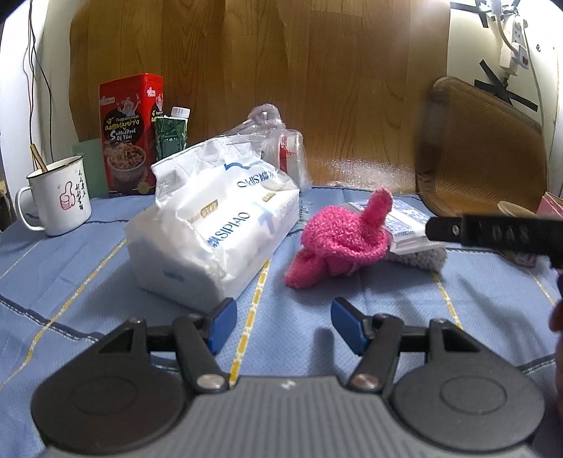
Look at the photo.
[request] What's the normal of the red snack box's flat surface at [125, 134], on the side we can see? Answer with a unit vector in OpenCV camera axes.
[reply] (0.10, 0.44, -0.89)
